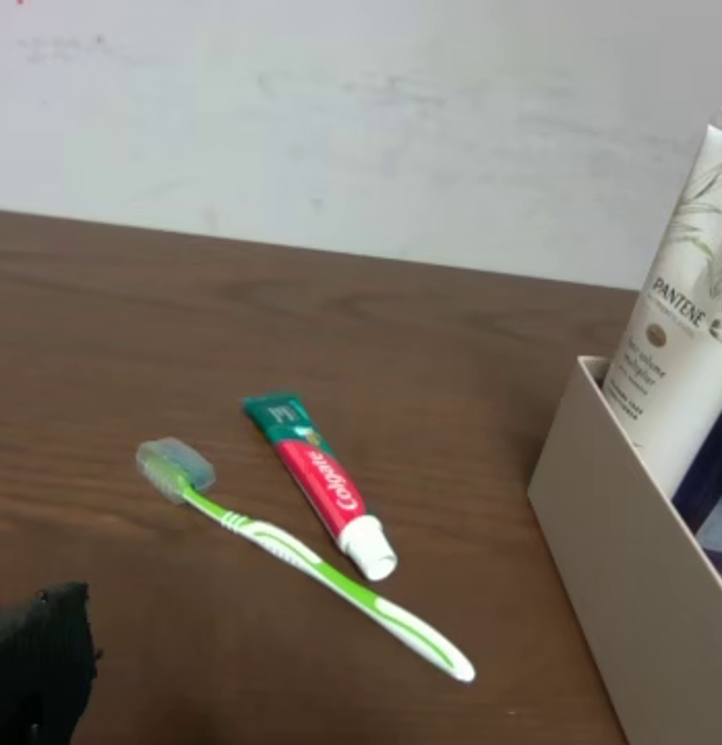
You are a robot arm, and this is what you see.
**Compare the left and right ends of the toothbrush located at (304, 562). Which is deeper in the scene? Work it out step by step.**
Ends: right (476, 672); left (135, 452)
Axis, left to right (right, down, forward): x=0.82, y=0.41, z=-0.41
Result: Left

